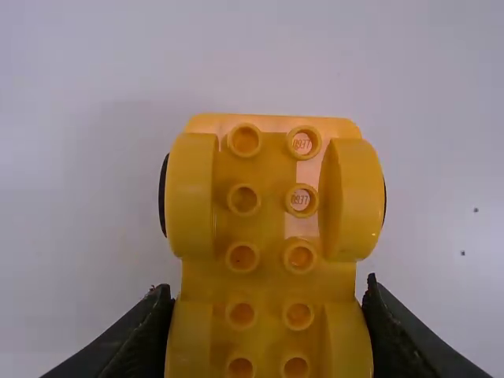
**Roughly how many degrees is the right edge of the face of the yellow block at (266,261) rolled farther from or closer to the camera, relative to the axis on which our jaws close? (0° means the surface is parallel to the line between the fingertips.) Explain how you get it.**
Normal (right, down, forward): (0.03, 0.02, -1.00)
Line between the fingertips: (1.00, -0.01, -0.03)
Result: Farther from the camera by 3 degrees

